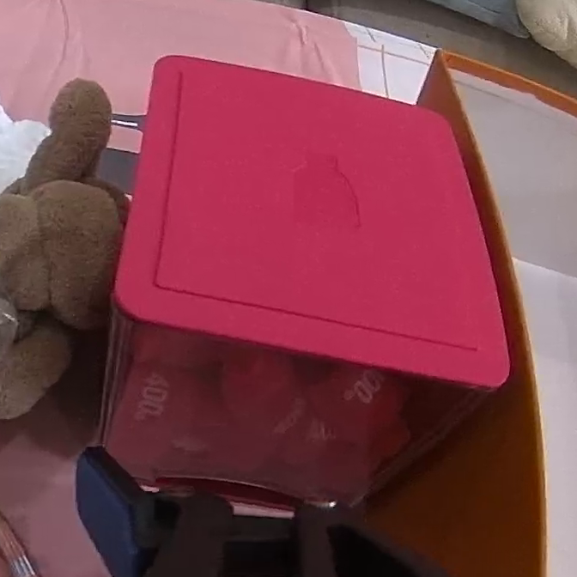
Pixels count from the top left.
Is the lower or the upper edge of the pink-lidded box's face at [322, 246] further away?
the upper edge
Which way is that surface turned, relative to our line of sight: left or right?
right
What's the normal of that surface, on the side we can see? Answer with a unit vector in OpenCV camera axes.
x=0.28, y=-0.56, z=-0.78
